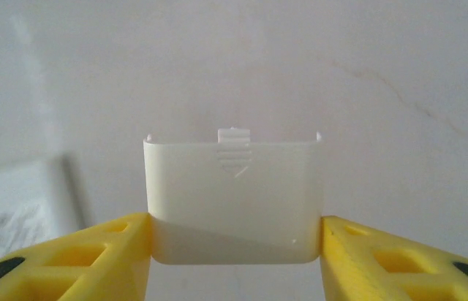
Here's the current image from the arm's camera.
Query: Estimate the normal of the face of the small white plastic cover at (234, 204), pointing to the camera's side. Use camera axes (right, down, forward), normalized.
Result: x=-0.01, y=0.20, z=-0.98
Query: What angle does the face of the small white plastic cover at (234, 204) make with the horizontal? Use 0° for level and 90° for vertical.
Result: 9 degrees
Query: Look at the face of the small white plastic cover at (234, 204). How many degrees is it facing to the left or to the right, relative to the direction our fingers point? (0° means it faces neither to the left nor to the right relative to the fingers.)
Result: 0 degrees
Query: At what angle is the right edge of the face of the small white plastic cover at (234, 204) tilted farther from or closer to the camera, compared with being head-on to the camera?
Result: 0 degrees
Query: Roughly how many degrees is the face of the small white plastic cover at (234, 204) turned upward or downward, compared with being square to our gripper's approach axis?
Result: upward by 20 degrees
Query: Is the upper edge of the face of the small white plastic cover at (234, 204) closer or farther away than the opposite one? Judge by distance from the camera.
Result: closer
